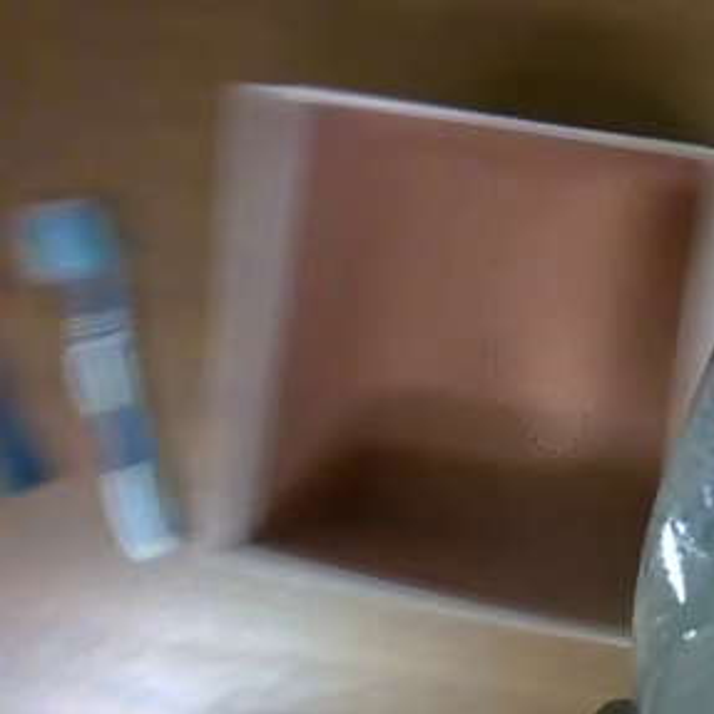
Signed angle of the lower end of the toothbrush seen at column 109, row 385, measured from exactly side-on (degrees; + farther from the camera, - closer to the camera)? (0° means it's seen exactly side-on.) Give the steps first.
Ends: lower column 148, row 558; upper column 66, row 199
Axis, upper to lower (right, down, forward): (0.16, 0.98, -0.13)
Result: -8
